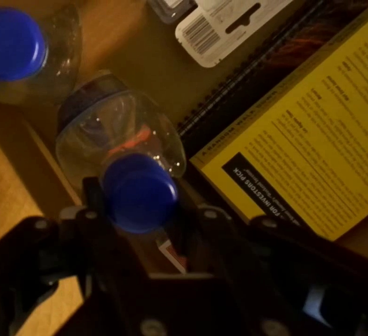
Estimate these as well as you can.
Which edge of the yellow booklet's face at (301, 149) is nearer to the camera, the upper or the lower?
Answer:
The upper edge
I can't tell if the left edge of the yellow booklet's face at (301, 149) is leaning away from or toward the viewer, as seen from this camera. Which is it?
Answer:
Toward the viewer
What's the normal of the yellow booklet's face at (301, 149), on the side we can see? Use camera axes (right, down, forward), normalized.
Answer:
(0.28, 0.26, -0.93)
